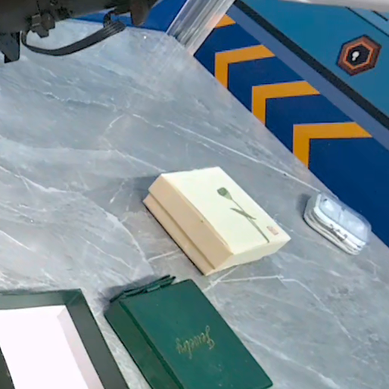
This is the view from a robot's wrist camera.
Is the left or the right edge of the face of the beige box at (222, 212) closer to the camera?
Left.
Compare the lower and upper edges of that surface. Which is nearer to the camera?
Lower.
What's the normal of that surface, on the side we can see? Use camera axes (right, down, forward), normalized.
(0.58, -0.67, -0.46)
